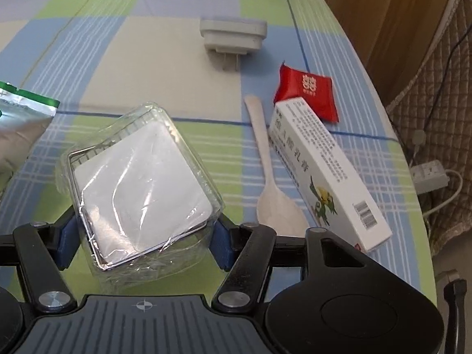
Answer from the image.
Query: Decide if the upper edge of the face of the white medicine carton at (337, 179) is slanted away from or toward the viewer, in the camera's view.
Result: Away
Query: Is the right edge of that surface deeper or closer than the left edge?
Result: Deeper
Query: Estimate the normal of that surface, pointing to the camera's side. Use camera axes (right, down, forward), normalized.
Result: x=0.12, y=-0.55, z=-0.83
